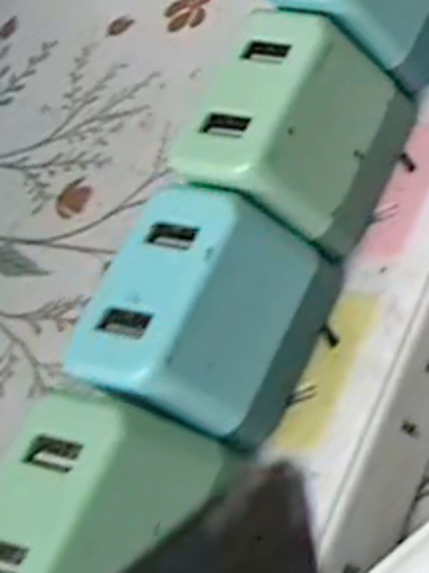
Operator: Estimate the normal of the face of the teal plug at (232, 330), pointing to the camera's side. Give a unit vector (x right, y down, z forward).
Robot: x=0.68, y=0.19, z=-0.71
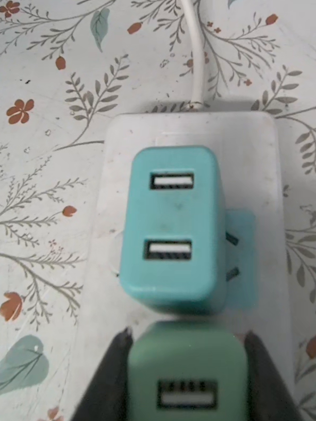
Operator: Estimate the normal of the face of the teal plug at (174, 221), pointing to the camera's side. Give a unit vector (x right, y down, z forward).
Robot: x=-0.20, y=-0.28, z=-0.94
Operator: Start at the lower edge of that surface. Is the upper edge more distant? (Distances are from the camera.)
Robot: yes
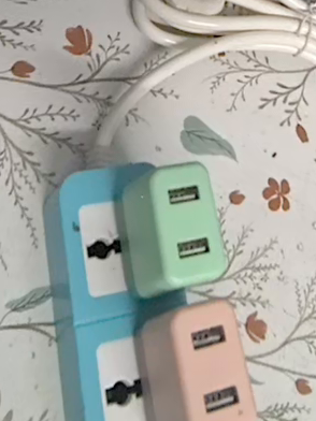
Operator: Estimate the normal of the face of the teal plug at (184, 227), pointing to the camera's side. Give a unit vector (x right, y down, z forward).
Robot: x=0.31, y=-0.15, z=-0.94
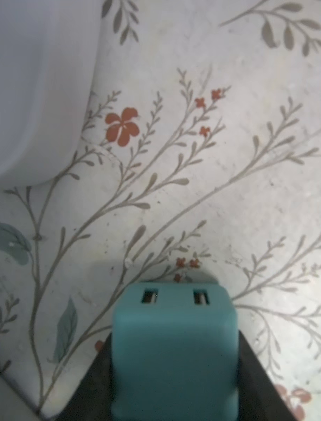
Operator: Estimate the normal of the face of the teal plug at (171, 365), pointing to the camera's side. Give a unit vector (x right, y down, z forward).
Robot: x=-0.08, y=0.04, z=-1.00
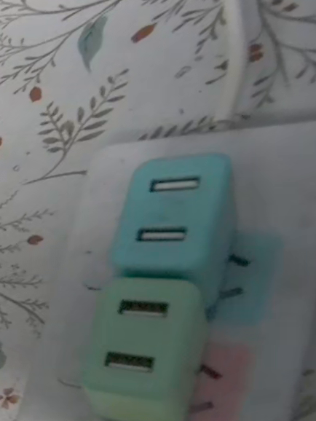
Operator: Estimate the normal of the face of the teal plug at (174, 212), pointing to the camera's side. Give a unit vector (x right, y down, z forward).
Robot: x=-0.13, y=-0.49, z=-0.86
